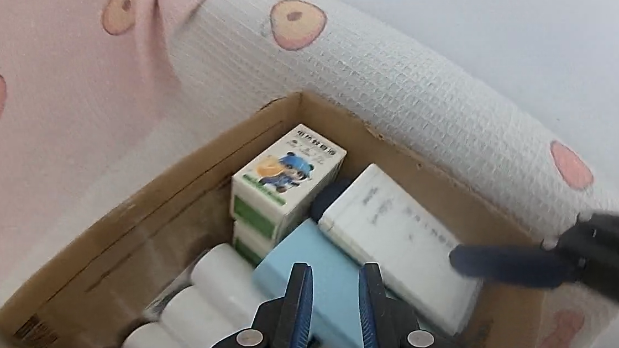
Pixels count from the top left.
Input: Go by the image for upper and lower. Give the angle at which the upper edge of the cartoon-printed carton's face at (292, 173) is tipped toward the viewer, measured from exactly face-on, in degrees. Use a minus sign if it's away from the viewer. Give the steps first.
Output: Normal (right, down, forward): (0.22, -0.64, -0.74)
Result: -41
